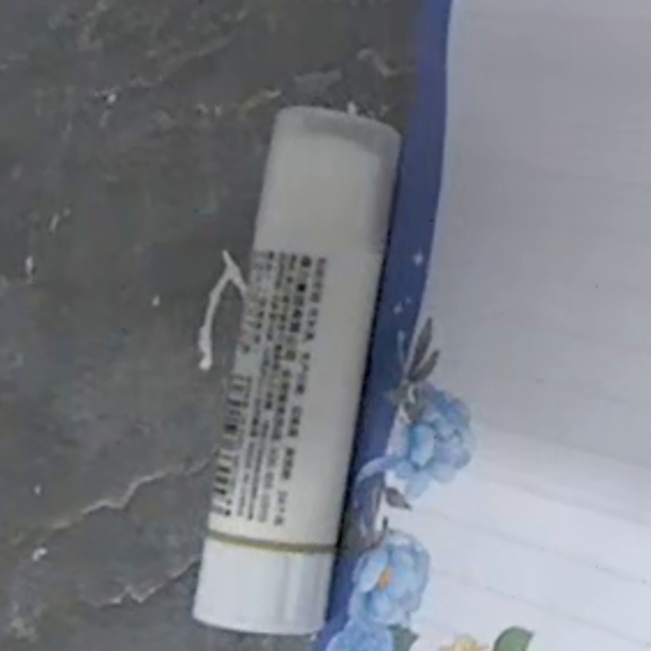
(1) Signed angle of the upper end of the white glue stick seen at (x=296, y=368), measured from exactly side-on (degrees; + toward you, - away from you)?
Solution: -1
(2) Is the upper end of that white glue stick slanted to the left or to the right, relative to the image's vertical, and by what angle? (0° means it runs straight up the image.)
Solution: to the right by 9 degrees
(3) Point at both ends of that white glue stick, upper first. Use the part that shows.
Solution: (x=337, y=112) and (x=253, y=633)
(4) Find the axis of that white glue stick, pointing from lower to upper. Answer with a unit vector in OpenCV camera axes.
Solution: (0.15, -0.99, 0.04)
